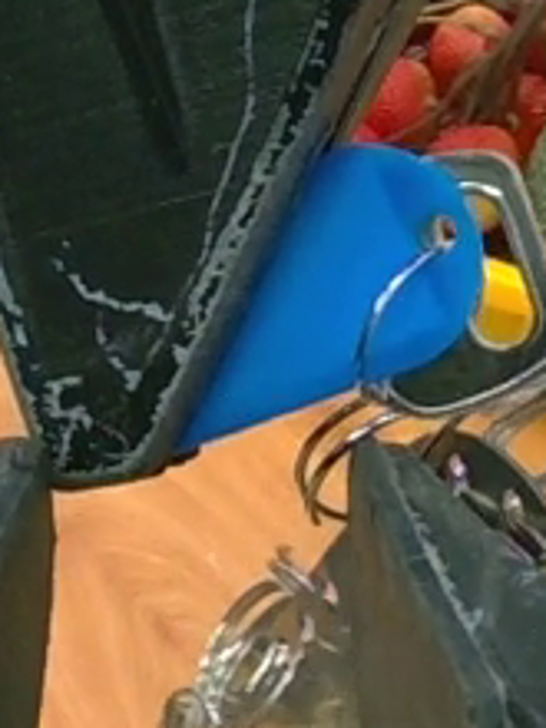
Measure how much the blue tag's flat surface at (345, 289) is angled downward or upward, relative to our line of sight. 9° downward.
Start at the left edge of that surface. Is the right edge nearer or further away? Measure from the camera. Nearer.
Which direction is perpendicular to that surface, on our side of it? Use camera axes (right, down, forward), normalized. [-0.21, 0.21, -0.96]
